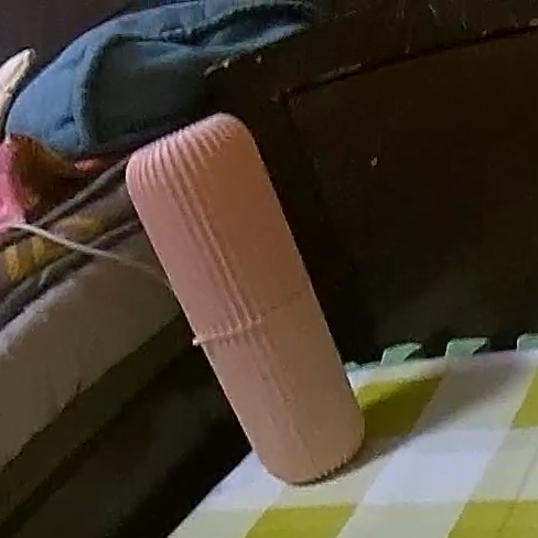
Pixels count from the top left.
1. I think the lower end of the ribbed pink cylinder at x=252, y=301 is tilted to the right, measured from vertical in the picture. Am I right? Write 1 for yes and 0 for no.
1
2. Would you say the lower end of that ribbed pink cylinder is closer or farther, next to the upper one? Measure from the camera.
farther
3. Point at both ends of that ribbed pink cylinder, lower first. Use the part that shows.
x=328, y=476 and x=180, y=129
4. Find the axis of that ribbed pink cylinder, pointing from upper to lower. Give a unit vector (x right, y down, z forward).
x=0.38, y=0.90, z=0.23
